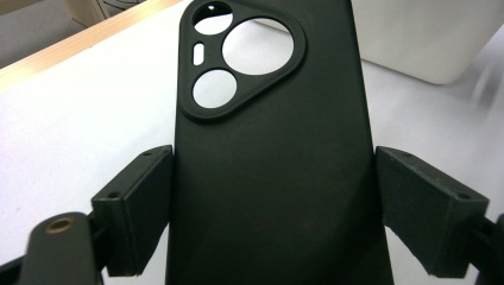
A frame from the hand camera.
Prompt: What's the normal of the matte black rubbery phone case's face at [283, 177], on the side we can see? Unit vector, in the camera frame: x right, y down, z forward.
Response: [-0.01, -0.22, -0.98]

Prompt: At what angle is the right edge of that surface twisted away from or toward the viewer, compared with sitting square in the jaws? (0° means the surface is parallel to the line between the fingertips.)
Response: 1 deg toward the viewer

